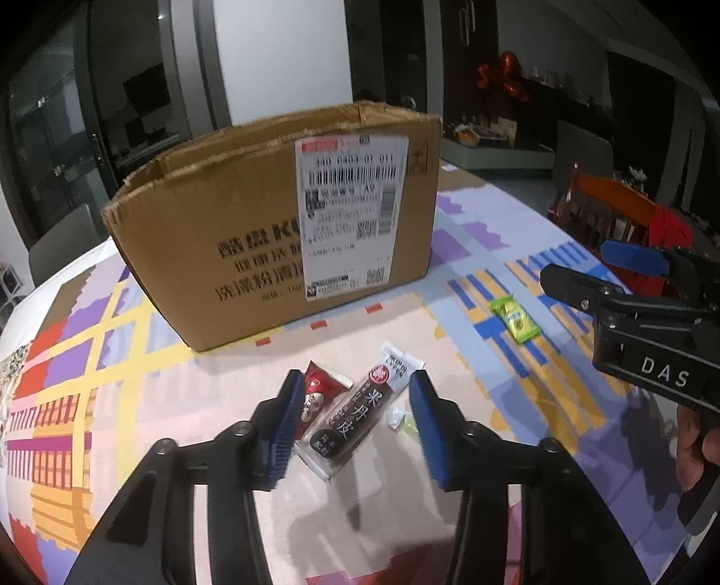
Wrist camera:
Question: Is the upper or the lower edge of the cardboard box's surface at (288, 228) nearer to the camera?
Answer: Upper.

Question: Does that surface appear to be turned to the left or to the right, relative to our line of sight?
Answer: Right.

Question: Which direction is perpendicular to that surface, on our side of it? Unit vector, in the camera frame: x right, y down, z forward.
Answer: x=0.37, y=0.65, z=-0.67

